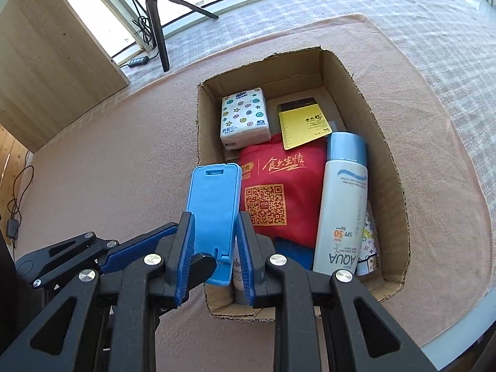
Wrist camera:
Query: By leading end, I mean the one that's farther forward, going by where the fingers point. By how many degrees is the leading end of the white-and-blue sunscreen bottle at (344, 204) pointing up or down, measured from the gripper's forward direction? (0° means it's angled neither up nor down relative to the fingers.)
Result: 58° up.
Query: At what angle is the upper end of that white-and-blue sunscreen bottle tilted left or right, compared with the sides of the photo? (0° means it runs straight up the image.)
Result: 4° right.
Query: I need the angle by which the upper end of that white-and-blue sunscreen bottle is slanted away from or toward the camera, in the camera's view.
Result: 11° away.
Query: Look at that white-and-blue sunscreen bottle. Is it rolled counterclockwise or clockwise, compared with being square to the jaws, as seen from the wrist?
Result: Clockwise.
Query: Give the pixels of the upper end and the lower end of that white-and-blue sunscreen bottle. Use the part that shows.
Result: (344, 132) and (334, 275)
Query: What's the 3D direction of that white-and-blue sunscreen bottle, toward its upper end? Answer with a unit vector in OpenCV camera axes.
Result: (0.15, -0.97, 0.21)
